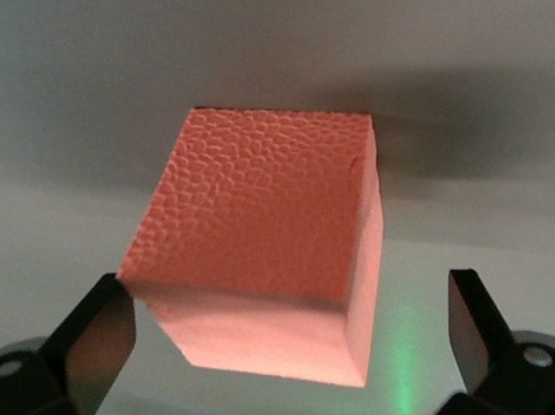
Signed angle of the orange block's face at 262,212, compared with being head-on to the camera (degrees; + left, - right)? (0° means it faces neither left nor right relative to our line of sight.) 14
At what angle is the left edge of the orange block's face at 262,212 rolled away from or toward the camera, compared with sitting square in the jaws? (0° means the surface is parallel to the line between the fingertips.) away by 6 deg
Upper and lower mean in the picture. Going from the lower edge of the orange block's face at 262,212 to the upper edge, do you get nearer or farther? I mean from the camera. farther
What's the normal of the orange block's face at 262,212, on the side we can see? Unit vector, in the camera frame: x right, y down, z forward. [-0.18, -0.57, -0.81]
